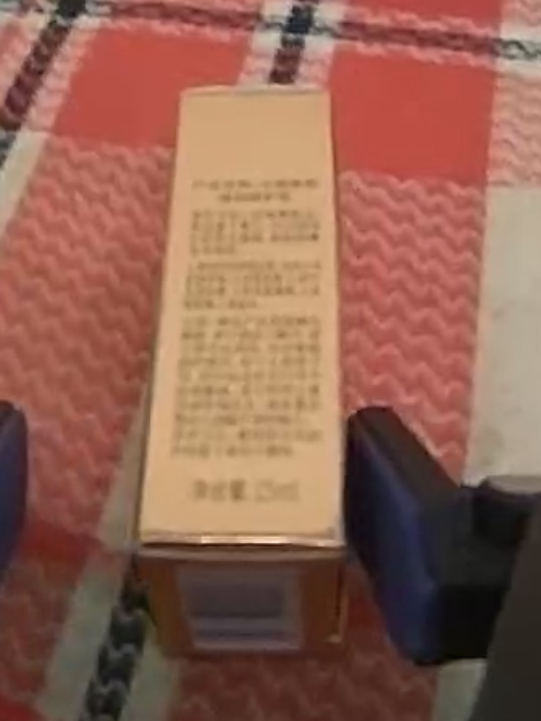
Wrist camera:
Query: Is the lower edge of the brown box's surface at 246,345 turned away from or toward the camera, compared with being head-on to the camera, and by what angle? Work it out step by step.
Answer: Normal (right, down, forward): [-0.04, -0.61, -0.79]
Result: 38° toward
